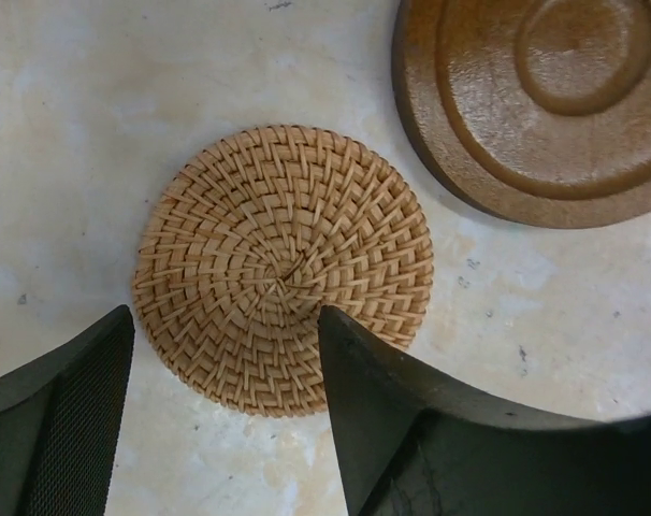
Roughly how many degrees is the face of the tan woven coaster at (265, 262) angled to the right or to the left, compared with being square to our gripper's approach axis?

3° left.

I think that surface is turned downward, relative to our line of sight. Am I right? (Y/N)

Y

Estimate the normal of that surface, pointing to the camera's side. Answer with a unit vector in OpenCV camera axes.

(0.17, 0.16, -0.97)

